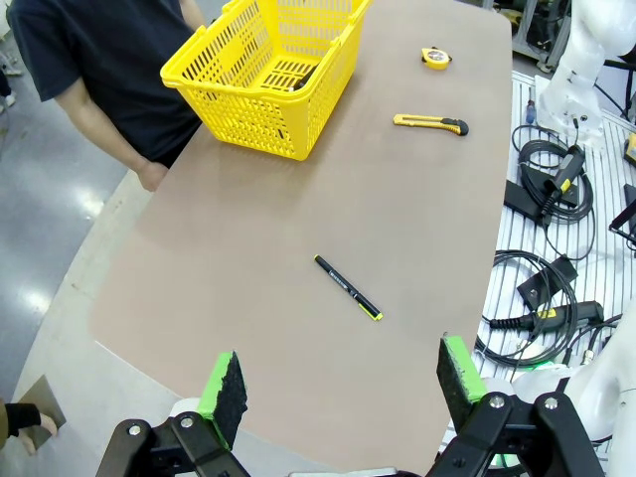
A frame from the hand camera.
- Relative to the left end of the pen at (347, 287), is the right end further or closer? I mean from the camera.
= closer
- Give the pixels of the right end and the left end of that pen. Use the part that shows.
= (380, 318) and (315, 256)
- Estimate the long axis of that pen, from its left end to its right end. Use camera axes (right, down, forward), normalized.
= (0.68, 0.64, -0.35)
